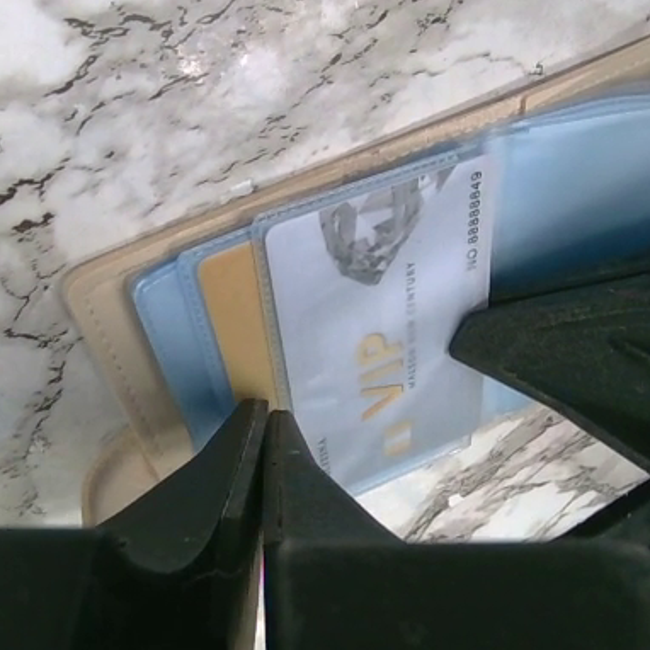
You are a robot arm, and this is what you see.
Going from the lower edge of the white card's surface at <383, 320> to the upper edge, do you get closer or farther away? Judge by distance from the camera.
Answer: Closer
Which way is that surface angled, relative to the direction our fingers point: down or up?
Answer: Up
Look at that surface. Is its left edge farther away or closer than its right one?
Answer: Closer
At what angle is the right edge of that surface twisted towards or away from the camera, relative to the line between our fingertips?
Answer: Away by 24°
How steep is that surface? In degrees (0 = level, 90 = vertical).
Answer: 1°
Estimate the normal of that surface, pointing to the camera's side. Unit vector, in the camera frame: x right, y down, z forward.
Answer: (0.44, 0.54, -0.71)
